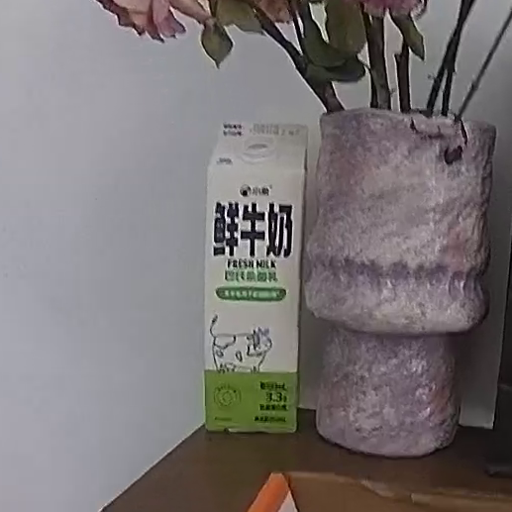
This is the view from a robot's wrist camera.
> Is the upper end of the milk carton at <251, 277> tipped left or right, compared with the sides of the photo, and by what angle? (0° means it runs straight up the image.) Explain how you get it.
Ends: upper <257, 123>; lower <251, 431>
Result: 1° right
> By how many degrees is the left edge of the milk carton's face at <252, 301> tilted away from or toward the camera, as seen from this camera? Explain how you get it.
Normal (right, down, forward): x=-0.11, y=0.10, z=-0.99
Result: 7° away
